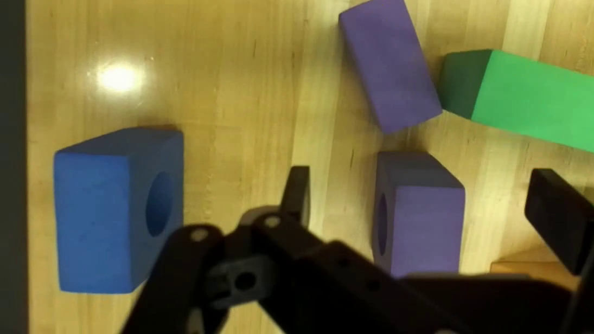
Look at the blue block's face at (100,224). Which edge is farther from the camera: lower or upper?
the lower edge
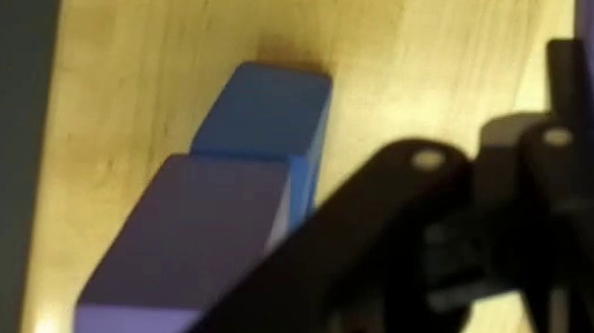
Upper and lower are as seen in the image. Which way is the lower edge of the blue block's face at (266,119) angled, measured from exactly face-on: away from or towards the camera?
towards the camera
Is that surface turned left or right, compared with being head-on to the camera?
right
